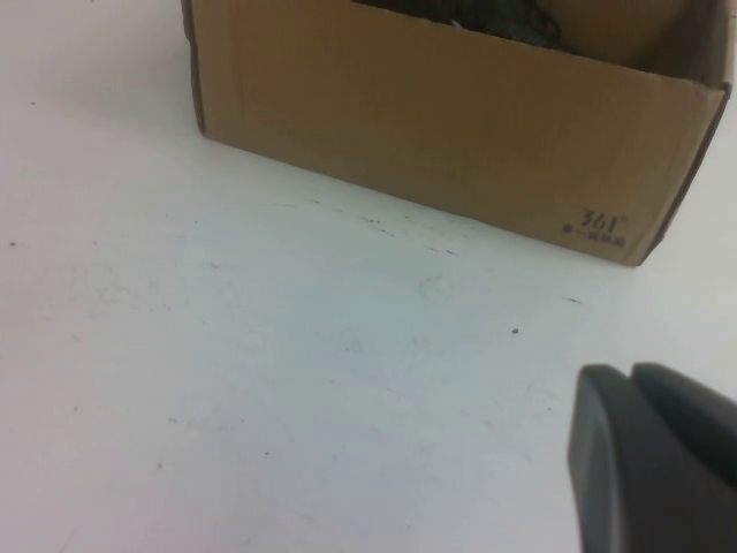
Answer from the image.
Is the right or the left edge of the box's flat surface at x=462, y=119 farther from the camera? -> Left
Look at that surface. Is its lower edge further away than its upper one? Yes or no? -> Yes
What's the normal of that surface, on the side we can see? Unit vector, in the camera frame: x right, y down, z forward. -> x=-0.36, y=0.64, z=-0.68
